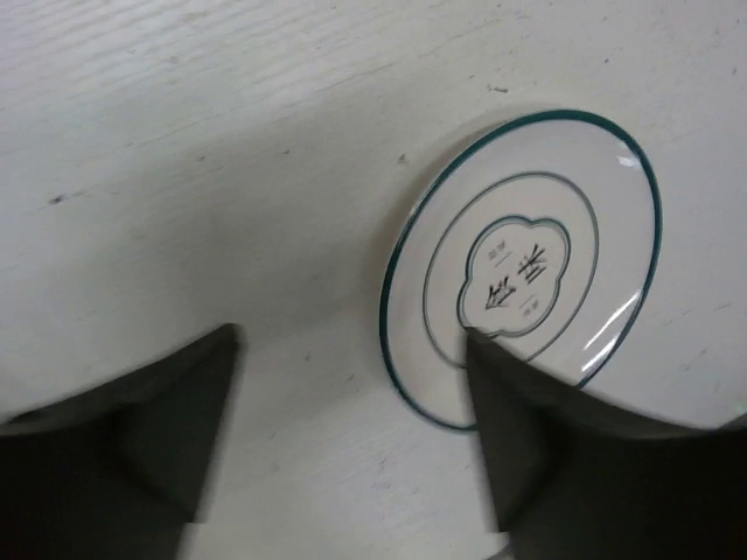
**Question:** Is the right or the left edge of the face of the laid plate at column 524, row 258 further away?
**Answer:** right

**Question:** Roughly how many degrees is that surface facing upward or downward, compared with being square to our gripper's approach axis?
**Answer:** up by 25 deg

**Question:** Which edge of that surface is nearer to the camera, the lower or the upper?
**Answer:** upper

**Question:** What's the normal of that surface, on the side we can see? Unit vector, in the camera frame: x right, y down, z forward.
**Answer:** (0.31, 0.41, -0.86)

